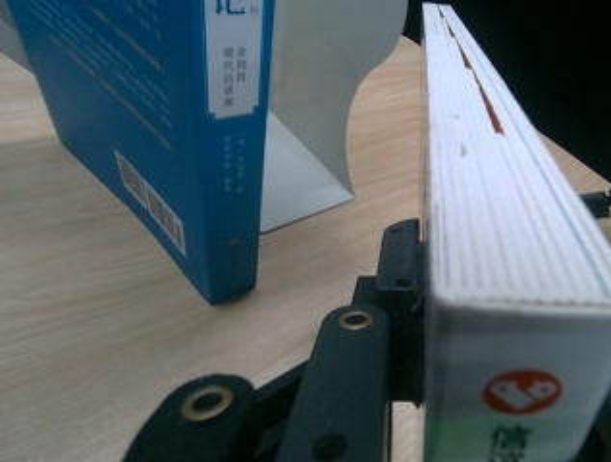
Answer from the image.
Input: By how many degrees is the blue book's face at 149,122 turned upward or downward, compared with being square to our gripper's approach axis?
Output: 15° downward
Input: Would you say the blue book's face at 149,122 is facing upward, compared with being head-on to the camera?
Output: No
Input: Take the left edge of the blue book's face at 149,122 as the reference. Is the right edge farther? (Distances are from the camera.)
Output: No
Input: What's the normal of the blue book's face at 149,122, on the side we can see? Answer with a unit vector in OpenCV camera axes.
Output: (-0.75, 0.42, -0.51)
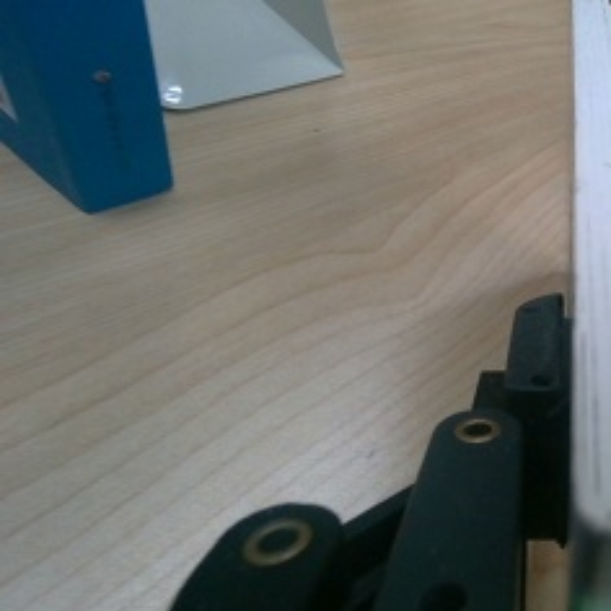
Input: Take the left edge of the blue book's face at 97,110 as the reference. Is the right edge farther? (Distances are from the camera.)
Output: Yes
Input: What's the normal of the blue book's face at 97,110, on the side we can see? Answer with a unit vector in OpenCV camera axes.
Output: (0.59, 0.67, -0.44)
